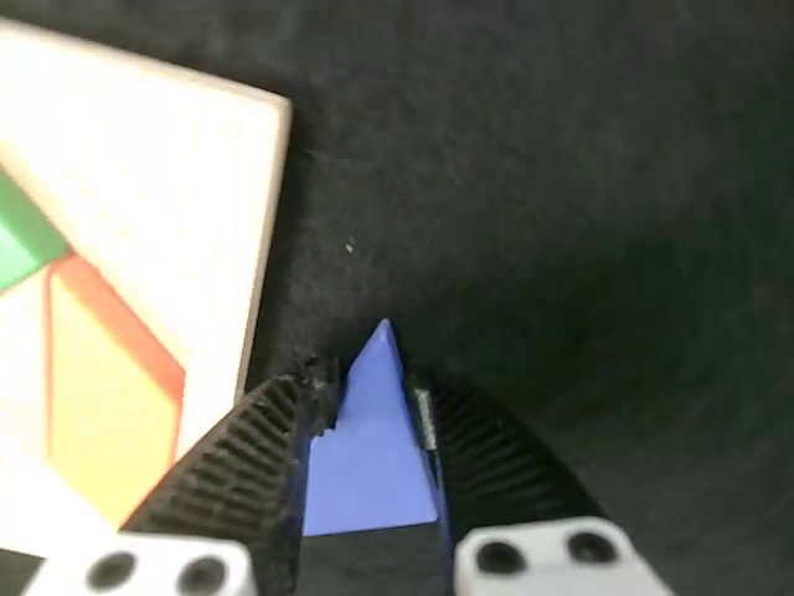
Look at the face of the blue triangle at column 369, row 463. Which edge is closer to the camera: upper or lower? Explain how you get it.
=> Normal (right, down, forward): [-0.04, 0.45, -0.89]
Result: the upper edge
